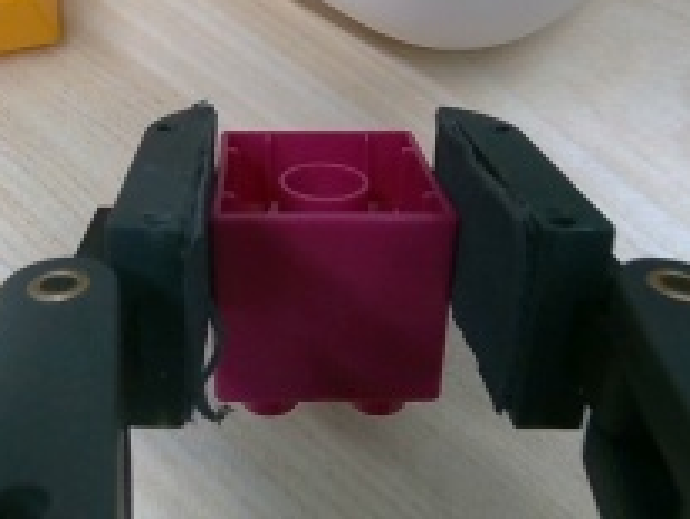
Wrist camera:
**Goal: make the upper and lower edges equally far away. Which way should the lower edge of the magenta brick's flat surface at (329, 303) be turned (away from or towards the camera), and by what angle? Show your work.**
Normal (right, down, forward): x=0.11, y=0.42, z=-0.90
Result: Turn it 28° towards the camera.

